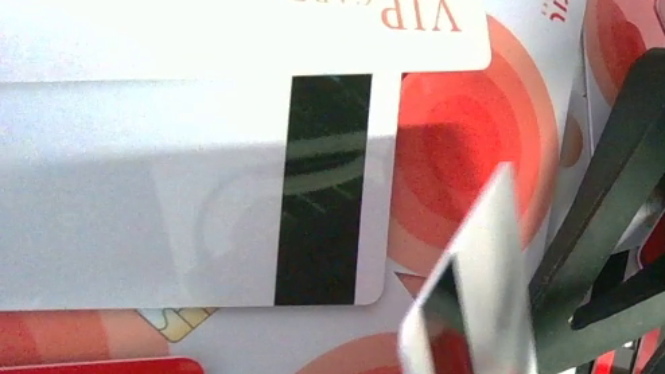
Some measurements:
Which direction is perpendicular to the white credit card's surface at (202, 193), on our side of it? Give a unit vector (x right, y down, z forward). x=0.45, y=-0.02, z=-0.89
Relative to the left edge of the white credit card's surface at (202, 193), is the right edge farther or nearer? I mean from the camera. Farther
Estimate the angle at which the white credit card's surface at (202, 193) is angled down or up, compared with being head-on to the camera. 0 degrees
